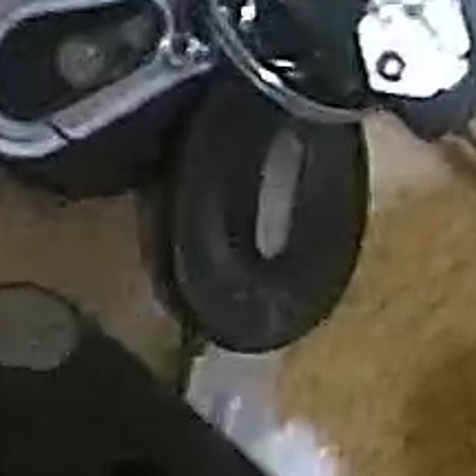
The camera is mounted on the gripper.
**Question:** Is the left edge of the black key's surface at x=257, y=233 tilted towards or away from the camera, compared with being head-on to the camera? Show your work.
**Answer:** Normal (right, down, forward): (0.48, -0.02, -0.88)
Result: towards

